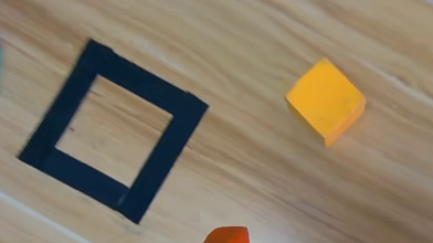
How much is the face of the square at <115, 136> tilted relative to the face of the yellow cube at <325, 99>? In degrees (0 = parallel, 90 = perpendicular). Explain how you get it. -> Normal (right, down, forward): [-0.25, -0.24, -0.94]
Other normal: [-0.24, -0.23, -0.94]
Result: 1 degree.
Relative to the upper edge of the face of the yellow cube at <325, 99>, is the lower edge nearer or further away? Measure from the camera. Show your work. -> Normal (right, down, forward): [-0.24, -0.23, -0.94]
Result: Nearer.
